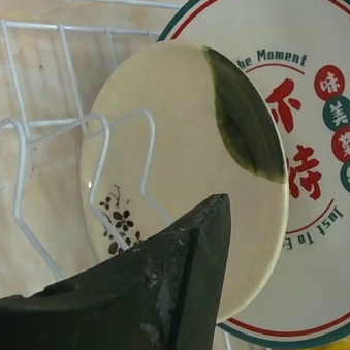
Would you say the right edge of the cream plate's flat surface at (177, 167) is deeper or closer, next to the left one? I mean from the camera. closer
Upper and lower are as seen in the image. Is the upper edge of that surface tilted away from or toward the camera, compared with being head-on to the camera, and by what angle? toward by 4 degrees
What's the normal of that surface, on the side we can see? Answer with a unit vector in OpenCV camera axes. [-0.70, 0.06, -0.71]
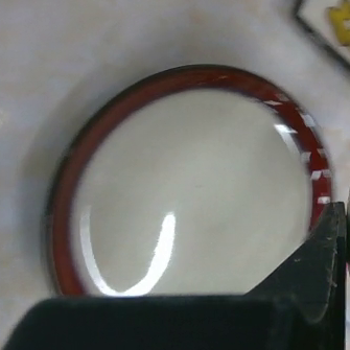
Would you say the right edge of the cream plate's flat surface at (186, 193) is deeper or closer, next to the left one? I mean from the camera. deeper
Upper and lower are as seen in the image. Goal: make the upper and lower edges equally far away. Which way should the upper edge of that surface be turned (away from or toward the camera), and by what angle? turn it away from the camera by 11 degrees
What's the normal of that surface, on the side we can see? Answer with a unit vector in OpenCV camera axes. [0.38, 0.14, -0.92]
